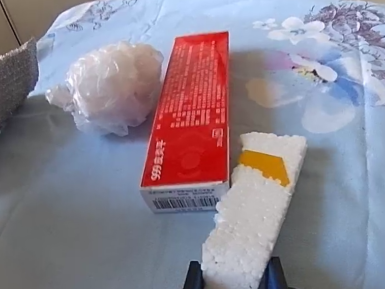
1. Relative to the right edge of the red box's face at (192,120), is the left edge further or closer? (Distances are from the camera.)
Further.
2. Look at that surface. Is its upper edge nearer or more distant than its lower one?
More distant.
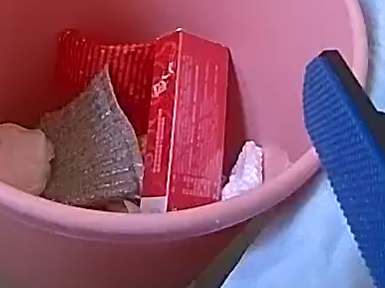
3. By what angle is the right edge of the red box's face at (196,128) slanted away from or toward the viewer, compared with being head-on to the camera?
38 degrees away.
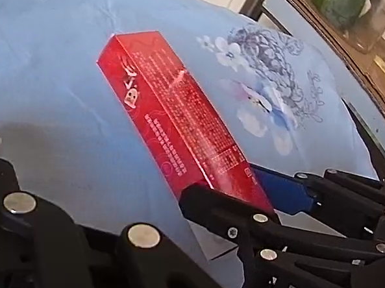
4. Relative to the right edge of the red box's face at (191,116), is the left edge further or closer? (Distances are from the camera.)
Closer.
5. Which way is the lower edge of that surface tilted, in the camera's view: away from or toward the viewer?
Toward.
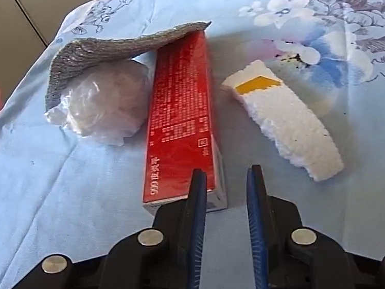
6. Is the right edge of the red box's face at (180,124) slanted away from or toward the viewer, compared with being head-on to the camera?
Toward.
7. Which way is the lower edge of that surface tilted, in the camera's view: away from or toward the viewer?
Toward.
